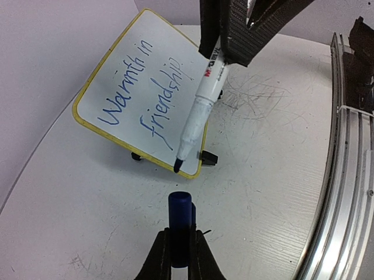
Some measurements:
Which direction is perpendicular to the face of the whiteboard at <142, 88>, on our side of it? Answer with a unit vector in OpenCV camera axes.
(0.69, -0.25, -0.68)
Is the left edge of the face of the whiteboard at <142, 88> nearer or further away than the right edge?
Nearer
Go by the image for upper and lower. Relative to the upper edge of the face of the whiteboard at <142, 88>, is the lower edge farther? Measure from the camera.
No
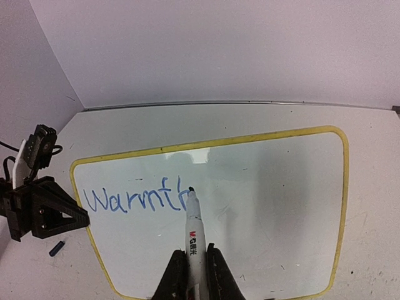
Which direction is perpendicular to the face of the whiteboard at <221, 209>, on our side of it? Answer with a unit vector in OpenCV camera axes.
(-0.17, 0.17, -0.97)
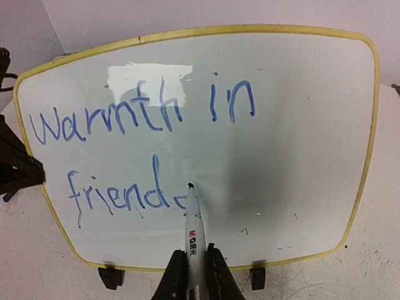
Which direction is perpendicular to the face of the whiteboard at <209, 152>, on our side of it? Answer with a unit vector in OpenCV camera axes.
(-0.03, 0.37, -0.93)
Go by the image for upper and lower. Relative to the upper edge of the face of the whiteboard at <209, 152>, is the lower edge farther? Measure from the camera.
Yes
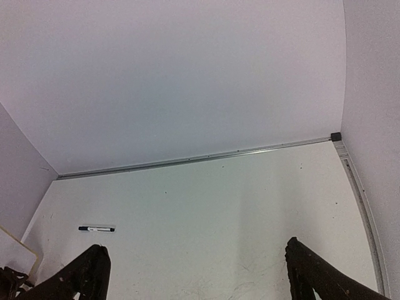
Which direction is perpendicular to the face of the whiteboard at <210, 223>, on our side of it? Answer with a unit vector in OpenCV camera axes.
(-0.31, -0.71, -0.63)
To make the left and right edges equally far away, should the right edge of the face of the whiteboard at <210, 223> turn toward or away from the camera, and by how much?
Turn it 18 degrees away from the camera
